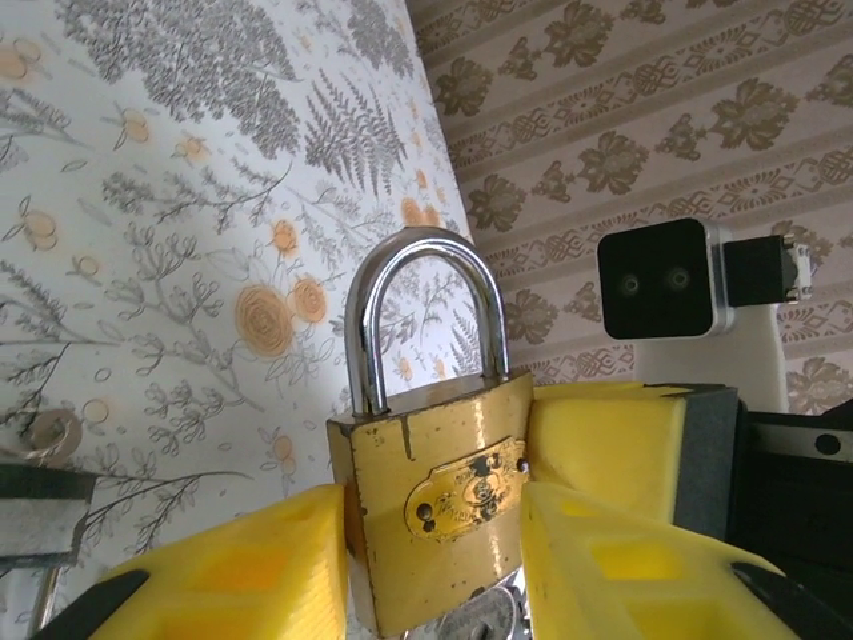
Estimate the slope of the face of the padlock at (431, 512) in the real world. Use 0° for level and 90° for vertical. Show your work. Normal (right, down, forward): x=0.57, y=0.00, z=-0.82
Up: x=0.87, y=-0.22, z=-0.45
Result: 30°.
